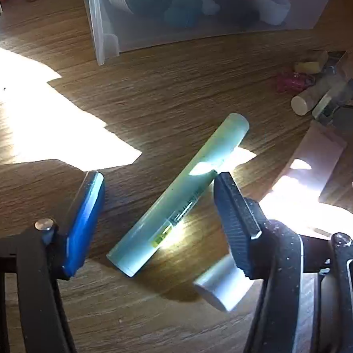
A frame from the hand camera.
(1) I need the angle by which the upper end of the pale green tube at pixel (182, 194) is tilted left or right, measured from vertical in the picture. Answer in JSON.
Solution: {"direction": "right", "degrees": 39}
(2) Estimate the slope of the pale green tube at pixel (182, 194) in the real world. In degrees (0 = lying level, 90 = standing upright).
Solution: 3 degrees
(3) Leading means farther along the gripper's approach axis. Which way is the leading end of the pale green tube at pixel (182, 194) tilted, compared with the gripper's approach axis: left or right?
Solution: Right
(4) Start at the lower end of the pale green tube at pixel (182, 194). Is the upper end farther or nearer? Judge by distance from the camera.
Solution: Farther
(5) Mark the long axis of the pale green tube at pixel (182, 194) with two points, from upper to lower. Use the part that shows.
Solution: (242, 115) and (117, 267)
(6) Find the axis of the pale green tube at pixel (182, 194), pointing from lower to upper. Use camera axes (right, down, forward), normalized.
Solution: (0.61, -0.73, 0.31)
